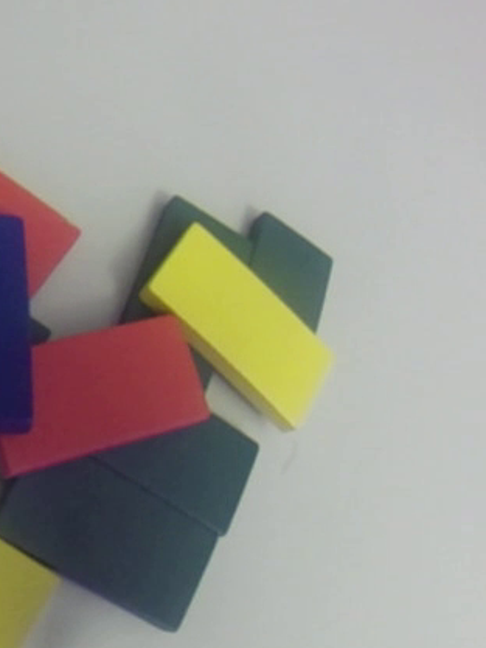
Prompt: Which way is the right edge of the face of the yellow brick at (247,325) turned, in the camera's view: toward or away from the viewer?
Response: Away

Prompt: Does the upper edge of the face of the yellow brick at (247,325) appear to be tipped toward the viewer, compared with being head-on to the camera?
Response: No

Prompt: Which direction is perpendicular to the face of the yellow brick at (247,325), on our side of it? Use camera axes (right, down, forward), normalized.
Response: (0.50, -0.30, -0.81)

